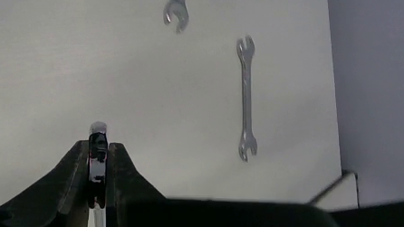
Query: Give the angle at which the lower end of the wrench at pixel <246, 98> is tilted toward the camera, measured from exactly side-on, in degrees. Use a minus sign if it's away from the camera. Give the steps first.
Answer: Ends: lower <248, 161>; upper <245, 35>
Axis, upper to lower (right, down, forward): (0.03, 0.99, 0.11)
Result: -4
